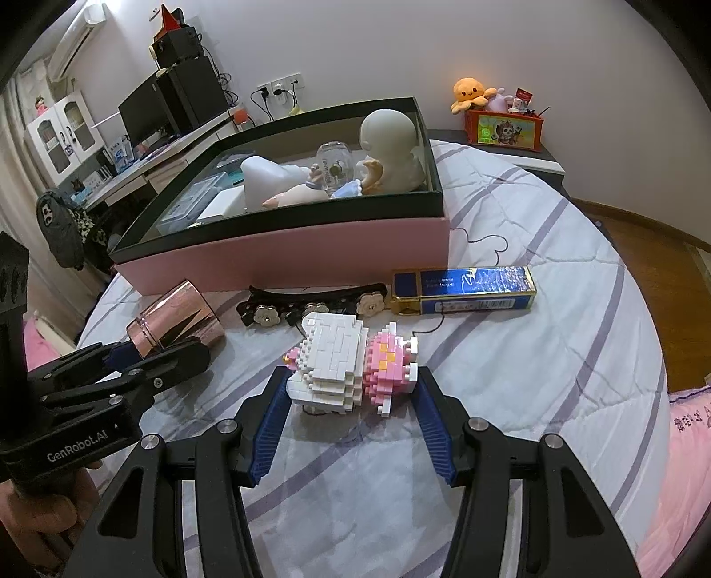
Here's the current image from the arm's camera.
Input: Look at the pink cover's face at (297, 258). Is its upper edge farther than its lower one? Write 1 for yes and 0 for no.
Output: 0
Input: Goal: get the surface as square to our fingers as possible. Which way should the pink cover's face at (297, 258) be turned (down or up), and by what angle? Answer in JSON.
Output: {"turn": "up", "degrees": 39}
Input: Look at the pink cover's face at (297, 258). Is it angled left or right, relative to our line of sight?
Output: left
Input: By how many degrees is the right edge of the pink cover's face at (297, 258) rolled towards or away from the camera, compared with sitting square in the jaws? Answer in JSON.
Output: {"direction": "towards", "degrees": 8}
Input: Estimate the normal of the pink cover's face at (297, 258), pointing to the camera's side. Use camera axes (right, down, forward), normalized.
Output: (-0.13, 0.76, -0.63)
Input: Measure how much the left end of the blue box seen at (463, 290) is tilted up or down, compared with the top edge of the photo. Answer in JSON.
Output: {"direction": "down", "degrees": 3}
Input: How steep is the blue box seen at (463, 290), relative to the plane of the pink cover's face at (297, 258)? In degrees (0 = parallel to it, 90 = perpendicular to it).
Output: 3 degrees
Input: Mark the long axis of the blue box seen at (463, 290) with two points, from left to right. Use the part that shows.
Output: (390, 294) and (536, 286)
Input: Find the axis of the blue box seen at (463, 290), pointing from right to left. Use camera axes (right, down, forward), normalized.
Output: (-0.97, 0.07, 0.22)
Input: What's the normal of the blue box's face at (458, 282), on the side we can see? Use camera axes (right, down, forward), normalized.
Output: (-0.21, -0.63, -0.75)
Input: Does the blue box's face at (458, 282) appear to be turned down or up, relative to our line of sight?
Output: up
